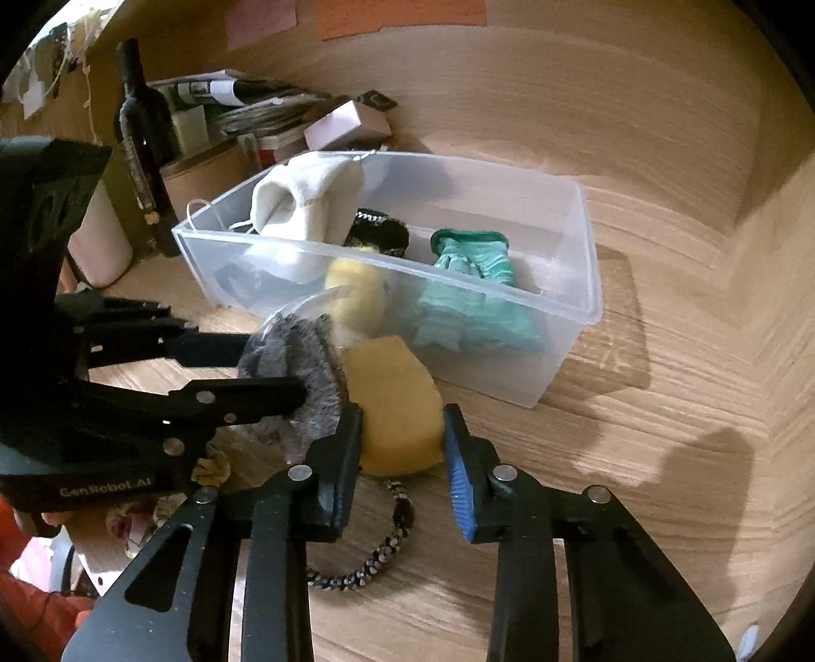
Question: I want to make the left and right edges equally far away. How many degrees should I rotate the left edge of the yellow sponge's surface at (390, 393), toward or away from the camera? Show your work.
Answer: Normal (right, down, forward): x=0.00, y=-0.74, z=-0.68
Result: turn it 3° toward the camera

